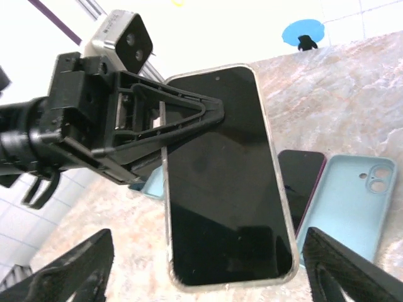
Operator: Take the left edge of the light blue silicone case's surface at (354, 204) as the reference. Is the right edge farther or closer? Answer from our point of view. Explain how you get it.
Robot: Normal (right, down, forward): (-0.57, -0.59, -0.57)
Result: Closer.
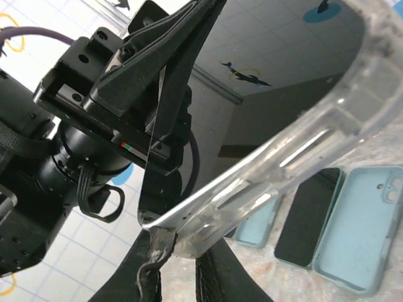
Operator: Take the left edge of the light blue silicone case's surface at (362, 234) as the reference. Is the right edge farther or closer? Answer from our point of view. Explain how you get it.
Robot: Normal (right, down, forward): (-0.77, -0.55, -0.32)
Result: Closer.
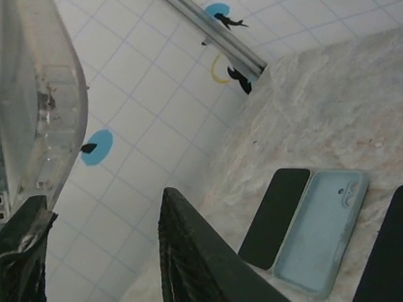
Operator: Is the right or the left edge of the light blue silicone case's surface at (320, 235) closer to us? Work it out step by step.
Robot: Normal (right, down, forward): (-0.72, -0.56, -0.41)
Result: The right edge.
